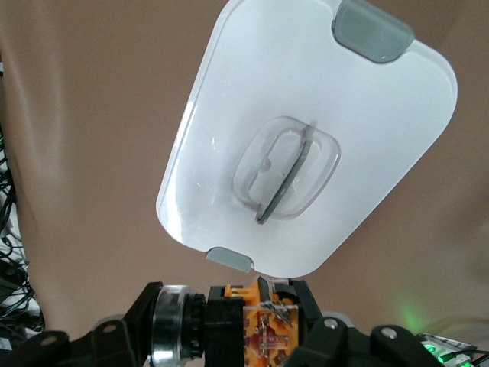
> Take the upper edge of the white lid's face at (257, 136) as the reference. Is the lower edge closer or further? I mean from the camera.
Further
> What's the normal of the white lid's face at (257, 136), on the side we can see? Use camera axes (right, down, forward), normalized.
x=-0.08, y=0.57, z=-0.82
